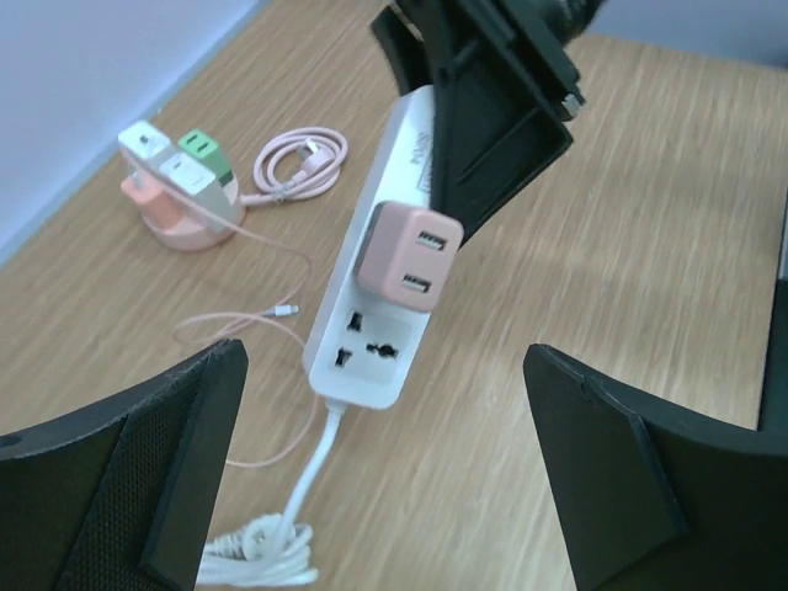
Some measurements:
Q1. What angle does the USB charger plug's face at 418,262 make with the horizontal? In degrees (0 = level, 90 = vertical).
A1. 45 degrees

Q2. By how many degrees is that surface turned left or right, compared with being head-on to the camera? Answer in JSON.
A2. {"direction": "right", "degrees": 15}

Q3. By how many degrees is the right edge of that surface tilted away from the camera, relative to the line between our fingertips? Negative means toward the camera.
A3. 12

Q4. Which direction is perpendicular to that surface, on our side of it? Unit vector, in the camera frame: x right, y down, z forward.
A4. x=0.21, y=0.19, z=-0.96

